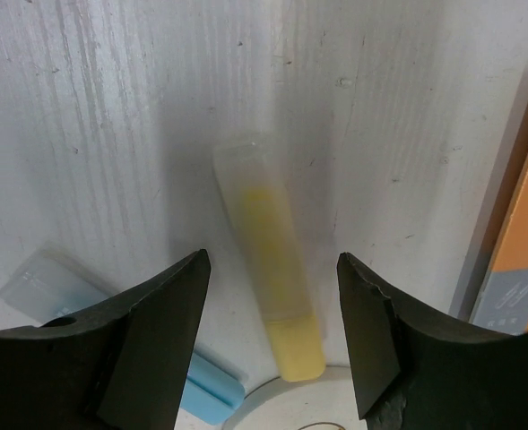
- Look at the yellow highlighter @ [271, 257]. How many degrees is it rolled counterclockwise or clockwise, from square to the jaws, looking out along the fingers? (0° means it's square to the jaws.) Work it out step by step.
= Ends: upper [236, 141]; lower [309, 380]
Axis, lower to upper (right, down, forward): x=-0.27, y=-0.89, z=-0.36
Fingers: x=0.05, y=-0.77, z=0.64
Result: 16 deg counterclockwise.
